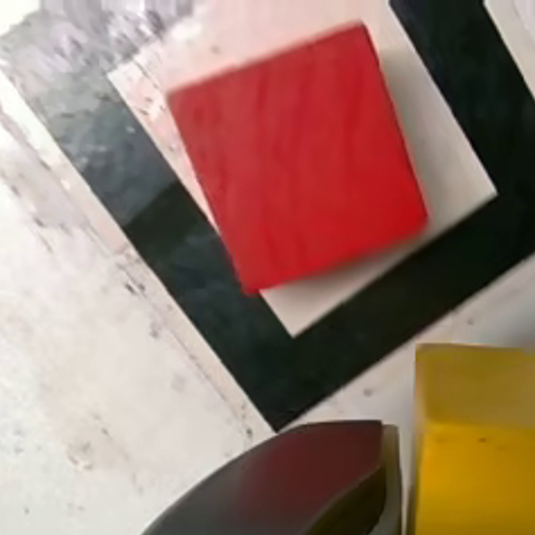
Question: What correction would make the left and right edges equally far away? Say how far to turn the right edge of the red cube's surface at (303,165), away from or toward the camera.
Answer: turn it 2 degrees toward the camera

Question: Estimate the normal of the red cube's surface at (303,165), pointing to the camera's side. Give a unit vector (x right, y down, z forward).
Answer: x=-0.01, y=0.03, z=-1.00

